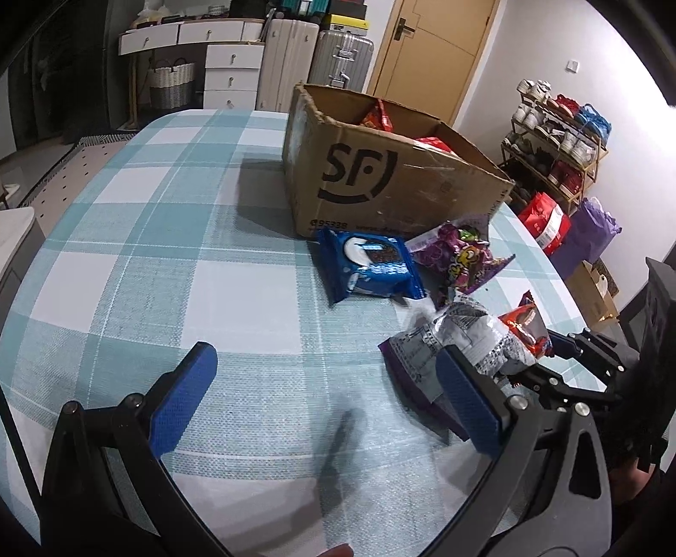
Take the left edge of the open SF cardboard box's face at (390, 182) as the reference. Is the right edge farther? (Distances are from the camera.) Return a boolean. true
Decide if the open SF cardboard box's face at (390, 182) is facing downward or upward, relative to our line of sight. down
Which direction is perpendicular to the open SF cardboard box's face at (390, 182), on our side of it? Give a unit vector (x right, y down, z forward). [0.16, 0.77, -0.62]
